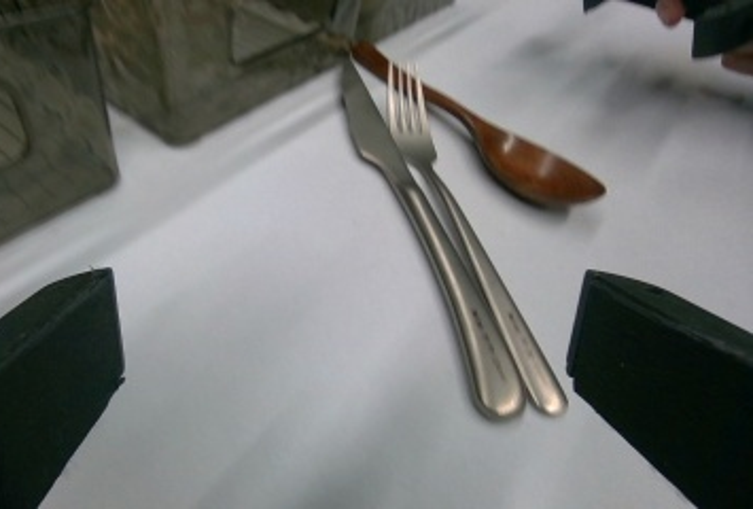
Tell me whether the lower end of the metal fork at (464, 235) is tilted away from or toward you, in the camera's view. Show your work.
Ends: lower (557, 414); upper (378, 71)
Axis, upper to lower (right, down, forward): [0.26, 0.75, -0.60]
Result: Toward.

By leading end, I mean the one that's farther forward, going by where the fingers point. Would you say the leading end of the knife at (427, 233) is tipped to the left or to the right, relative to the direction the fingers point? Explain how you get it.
Ends: upper (338, 65); lower (521, 413)
Axis, lower to upper (right, down, forward): [-0.31, -0.75, 0.59]
Fingers: [-0.15, -0.30, 0.94]
Result: Left.

